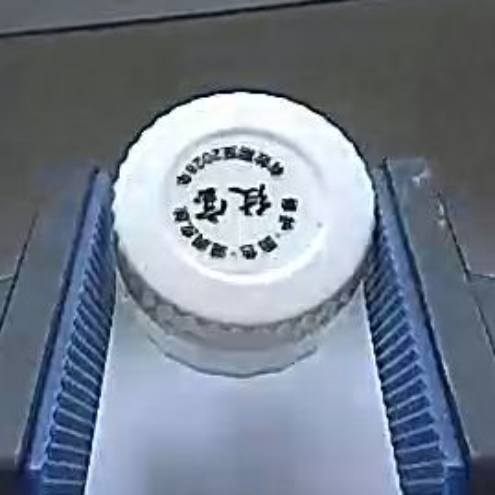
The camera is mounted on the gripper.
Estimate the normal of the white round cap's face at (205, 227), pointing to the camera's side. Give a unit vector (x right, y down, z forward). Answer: [0.03, -0.40, -0.92]
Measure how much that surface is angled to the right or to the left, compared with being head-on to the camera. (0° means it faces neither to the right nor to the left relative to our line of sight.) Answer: 0 degrees
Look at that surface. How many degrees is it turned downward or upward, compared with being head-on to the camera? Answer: 24 degrees up
